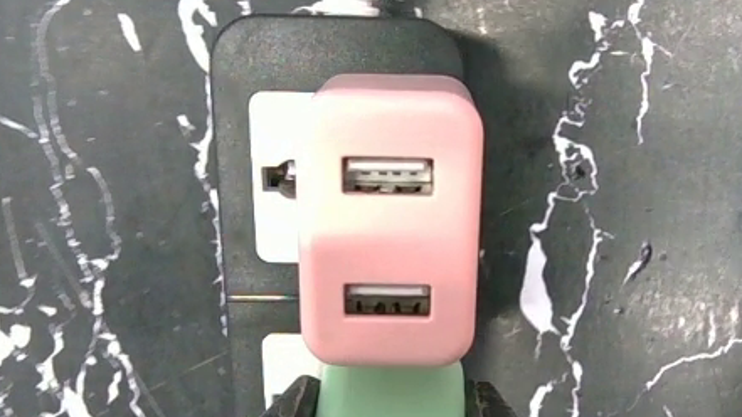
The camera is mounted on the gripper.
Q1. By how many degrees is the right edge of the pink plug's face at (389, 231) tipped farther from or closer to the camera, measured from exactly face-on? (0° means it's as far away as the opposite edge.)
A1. 2° closer

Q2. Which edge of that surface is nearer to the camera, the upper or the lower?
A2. upper

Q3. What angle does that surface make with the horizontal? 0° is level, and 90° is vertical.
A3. 11°

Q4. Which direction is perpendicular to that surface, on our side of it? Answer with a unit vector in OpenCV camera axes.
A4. [-0.06, 0.22, -0.97]

